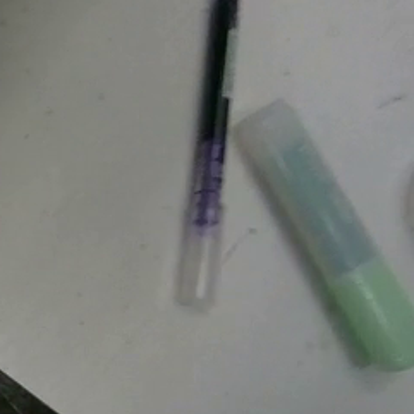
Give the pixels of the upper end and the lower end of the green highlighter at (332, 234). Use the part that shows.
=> (260, 110) and (411, 367)
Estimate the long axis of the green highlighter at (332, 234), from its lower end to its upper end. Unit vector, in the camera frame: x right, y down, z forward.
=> [-0.48, -0.87, -0.09]
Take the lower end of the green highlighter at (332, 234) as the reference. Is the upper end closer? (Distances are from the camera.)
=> yes
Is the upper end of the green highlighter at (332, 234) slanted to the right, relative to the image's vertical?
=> no
